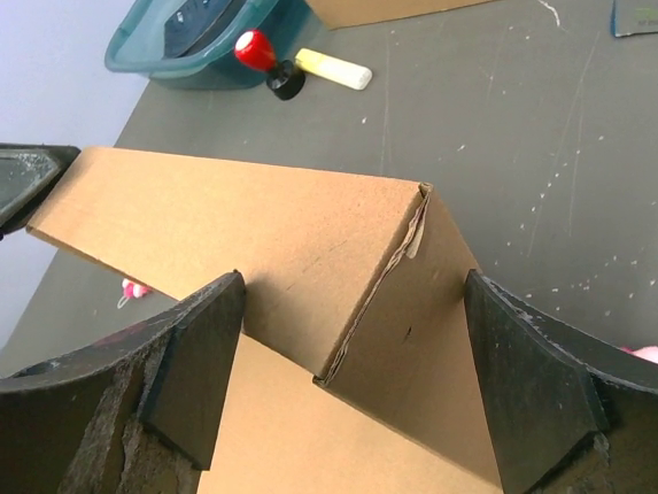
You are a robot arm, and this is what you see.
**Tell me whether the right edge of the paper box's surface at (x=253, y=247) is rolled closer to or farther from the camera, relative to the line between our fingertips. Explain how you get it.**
Normal (right, down, forward): x=-0.55, y=-0.43, z=-0.71
Line between the fingertips: x=1.00, y=0.01, z=-0.07
Result: Closer to the camera.

